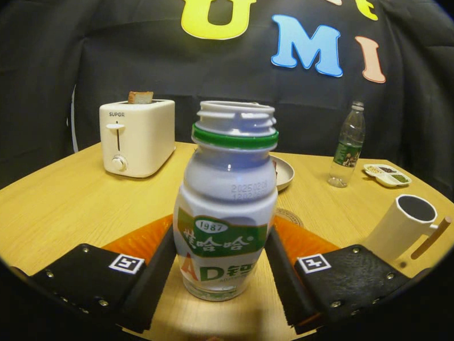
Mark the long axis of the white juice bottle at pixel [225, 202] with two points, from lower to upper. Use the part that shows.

[206, 300] and [241, 101]

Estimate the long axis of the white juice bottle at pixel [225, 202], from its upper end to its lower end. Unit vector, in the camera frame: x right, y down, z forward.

[-0.13, 0.96, 0.26]

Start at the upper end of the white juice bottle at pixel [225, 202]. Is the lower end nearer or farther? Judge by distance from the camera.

farther

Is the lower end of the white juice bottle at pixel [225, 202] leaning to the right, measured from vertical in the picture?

no

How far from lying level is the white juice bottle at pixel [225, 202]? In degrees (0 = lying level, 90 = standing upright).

78°

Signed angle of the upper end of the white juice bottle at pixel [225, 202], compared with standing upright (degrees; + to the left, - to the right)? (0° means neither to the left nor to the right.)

-3

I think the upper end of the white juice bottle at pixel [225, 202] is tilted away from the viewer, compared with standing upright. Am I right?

yes

